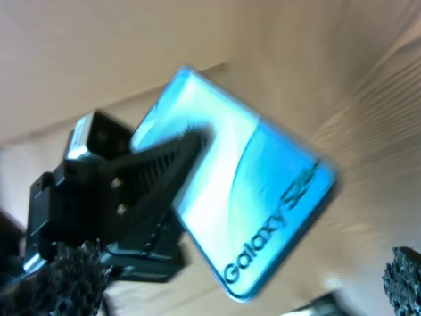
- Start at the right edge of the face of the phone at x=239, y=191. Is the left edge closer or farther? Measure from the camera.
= farther
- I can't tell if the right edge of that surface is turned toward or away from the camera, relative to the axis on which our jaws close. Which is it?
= toward the camera
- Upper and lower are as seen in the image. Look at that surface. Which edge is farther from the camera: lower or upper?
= the upper edge
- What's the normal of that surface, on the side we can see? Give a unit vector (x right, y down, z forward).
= (-0.66, -0.26, -0.70)
